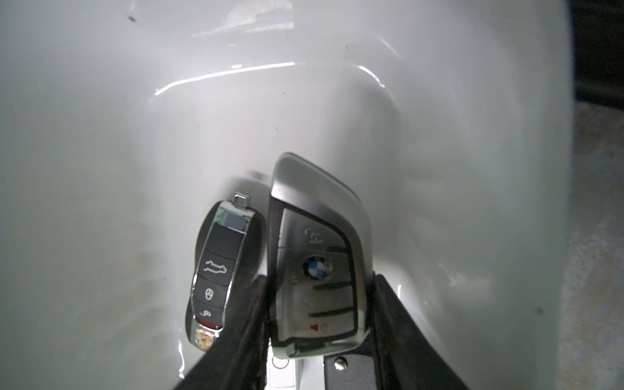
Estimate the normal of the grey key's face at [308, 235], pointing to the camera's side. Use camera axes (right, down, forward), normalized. [0.08, 0.11, -0.99]
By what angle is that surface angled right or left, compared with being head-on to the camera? right by 4°
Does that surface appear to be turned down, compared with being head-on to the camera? yep
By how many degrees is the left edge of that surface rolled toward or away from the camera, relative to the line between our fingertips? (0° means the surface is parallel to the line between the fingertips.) toward the camera by 6°
